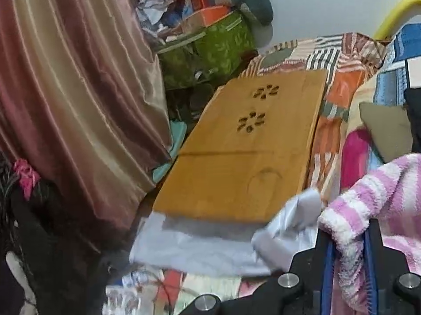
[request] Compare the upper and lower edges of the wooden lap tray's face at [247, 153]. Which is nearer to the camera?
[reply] lower
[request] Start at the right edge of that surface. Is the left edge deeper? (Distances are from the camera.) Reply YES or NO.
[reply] YES
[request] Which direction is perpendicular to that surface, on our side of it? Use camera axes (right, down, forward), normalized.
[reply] (-0.42, -0.69, -0.59)
